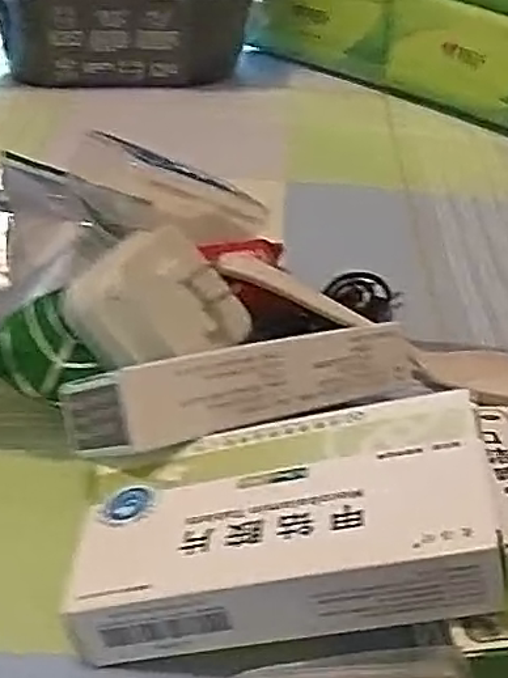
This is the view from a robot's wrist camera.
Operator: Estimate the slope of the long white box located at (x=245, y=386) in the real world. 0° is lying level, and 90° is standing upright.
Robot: 1°
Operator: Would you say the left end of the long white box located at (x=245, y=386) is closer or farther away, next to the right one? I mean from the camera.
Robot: Closer
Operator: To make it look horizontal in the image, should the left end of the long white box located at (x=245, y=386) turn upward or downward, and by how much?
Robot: Turn it upward by 13°
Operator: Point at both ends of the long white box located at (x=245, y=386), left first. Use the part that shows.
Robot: (x=65, y=431) and (x=426, y=346)
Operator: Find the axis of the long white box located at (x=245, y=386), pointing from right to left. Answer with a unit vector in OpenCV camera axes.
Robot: x=-0.88, y=0.19, z=-0.44
